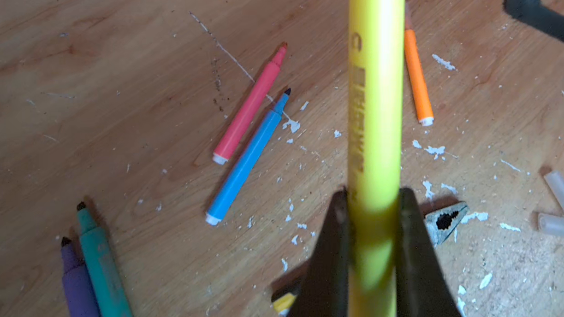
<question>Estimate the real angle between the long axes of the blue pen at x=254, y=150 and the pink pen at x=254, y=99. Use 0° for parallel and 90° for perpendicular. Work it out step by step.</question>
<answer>Ends: upper x=290, y=89; lower x=209, y=224
Axis, lower to upper (right, down, forward): (0.50, -0.86, 0.02)
Other ends: upper x=287, y=44; lower x=217, y=163
Other axis, lower to upper: (0.46, -0.89, 0.02)
Result: 3°</answer>
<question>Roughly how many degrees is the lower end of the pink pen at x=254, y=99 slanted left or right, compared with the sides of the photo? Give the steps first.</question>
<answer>Ends: lower x=217, y=163; upper x=287, y=44
Result: 30° left</answer>
